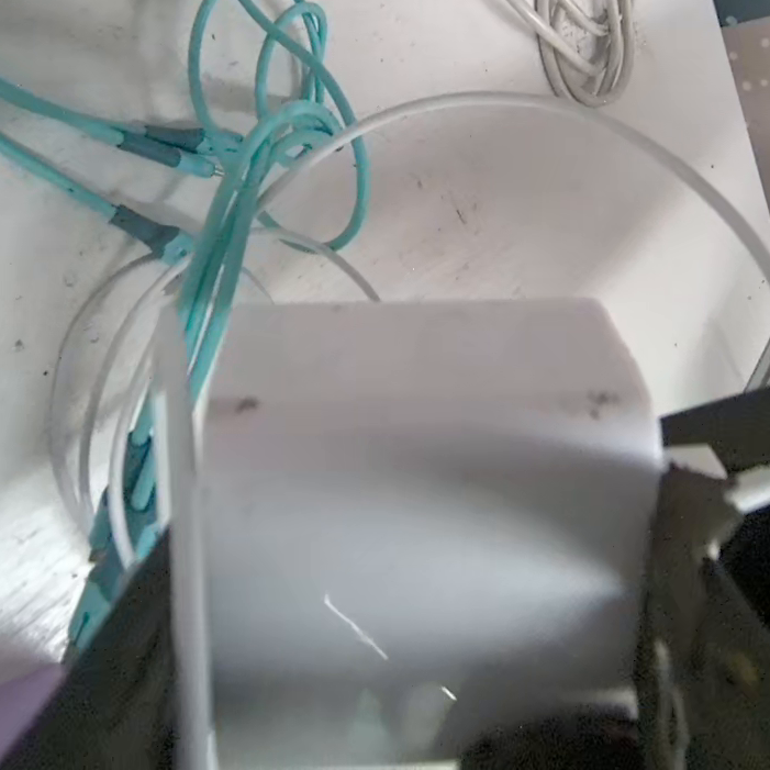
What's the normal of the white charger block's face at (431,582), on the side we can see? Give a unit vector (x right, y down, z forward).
(0.06, 0.49, -0.87)
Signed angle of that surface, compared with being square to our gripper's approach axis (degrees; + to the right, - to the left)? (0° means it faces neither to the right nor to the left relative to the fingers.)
5
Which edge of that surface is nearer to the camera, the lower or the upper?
Upper
